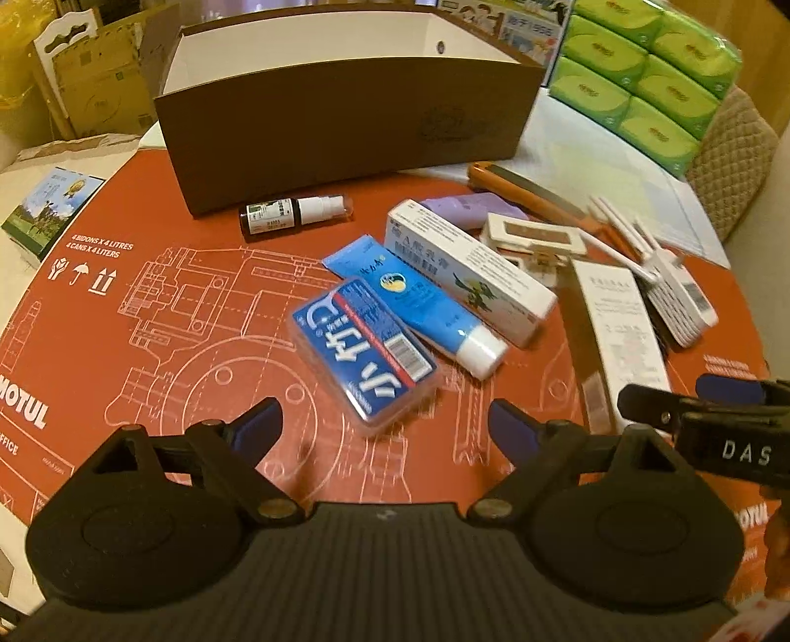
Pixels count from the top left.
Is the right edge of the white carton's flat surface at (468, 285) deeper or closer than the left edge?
Closer.
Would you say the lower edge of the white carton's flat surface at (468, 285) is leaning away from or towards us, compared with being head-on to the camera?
Away.
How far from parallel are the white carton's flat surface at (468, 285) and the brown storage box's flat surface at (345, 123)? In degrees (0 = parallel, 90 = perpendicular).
62°.
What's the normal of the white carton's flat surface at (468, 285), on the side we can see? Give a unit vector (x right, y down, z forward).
x=-0.63, y=0.60, z=-0.49
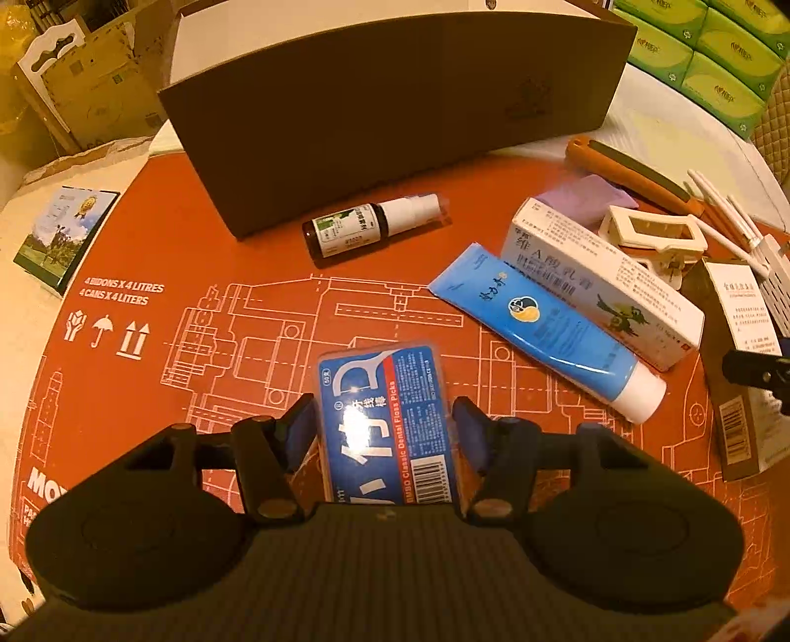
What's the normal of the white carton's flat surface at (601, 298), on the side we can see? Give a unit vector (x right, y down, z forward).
x=-0.61, y=0.70, z=-0.37
